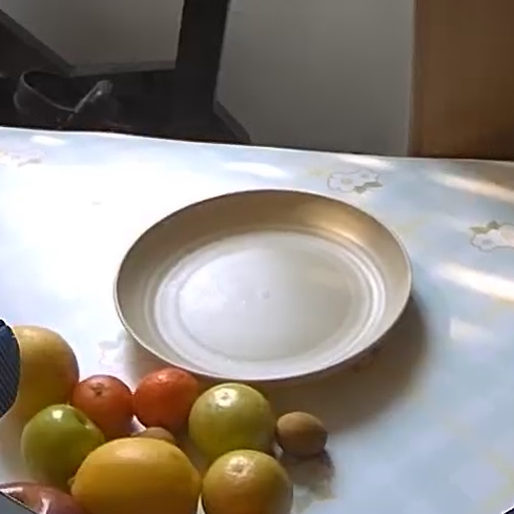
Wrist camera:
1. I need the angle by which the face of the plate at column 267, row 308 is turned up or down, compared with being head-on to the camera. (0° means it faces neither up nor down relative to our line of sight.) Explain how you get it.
Normal (right, down, forward): [-0.07, -0.77, -0.64]
Result: 46 deg up
